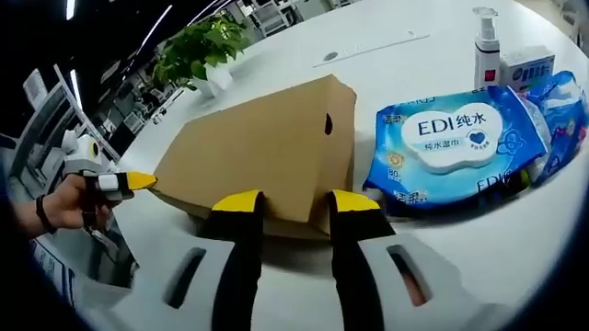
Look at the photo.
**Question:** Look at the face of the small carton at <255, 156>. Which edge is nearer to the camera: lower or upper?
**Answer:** the lower edge

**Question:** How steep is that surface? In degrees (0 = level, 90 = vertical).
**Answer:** 6°

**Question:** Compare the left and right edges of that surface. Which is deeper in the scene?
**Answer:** the left edge

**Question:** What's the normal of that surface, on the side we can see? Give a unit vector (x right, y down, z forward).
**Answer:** x=-0.48, y=-0.45, z=-0.75

